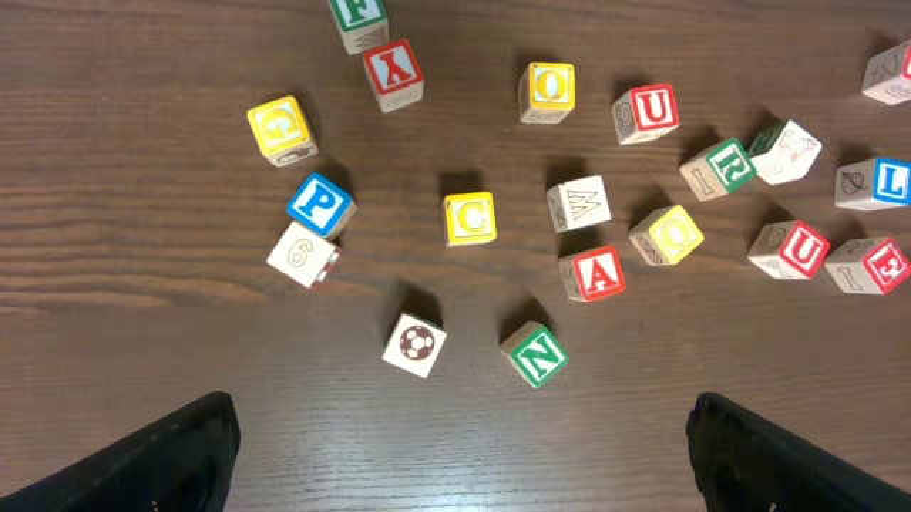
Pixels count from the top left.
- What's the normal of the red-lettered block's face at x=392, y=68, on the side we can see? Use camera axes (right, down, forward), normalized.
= x=0.13, y=-0.02, z=-0.99
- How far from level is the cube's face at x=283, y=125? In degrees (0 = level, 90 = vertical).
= 1°
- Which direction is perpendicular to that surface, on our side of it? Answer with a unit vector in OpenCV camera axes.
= x=0.10, y=-0.03, z=-0.99
